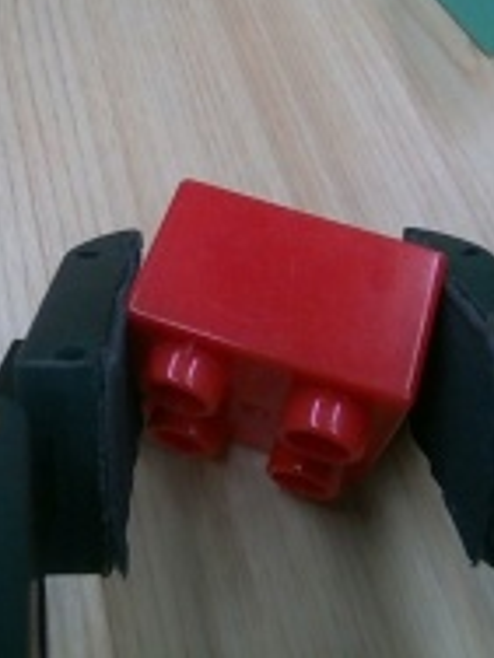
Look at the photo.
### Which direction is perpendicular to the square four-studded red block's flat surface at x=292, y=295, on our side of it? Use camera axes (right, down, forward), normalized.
[0.06, -0.38, -0.92]

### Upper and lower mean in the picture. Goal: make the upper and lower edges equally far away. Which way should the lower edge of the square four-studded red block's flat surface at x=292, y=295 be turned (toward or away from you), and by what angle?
turn it 25° away from me

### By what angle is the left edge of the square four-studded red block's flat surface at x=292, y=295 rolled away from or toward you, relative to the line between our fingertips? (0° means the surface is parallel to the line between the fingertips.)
0°

